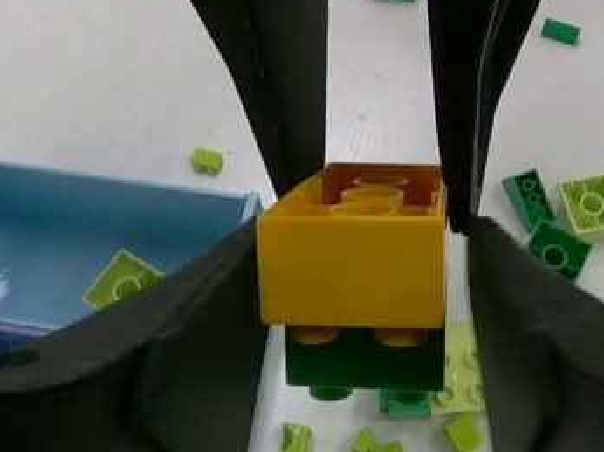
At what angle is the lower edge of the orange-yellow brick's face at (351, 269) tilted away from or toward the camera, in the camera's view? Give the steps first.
Normal (right, down, forward): [-0.21, 0.28, -0.94]
Result: 20° away
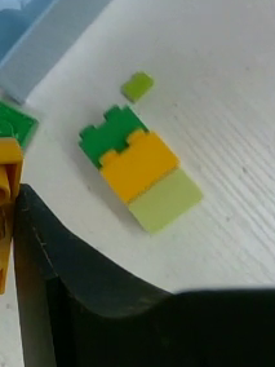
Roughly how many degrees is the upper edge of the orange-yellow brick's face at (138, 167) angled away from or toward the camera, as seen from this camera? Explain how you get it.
Normal (right, down, forward): [-0.02, -0.04, -1.00]
Result: 4° away
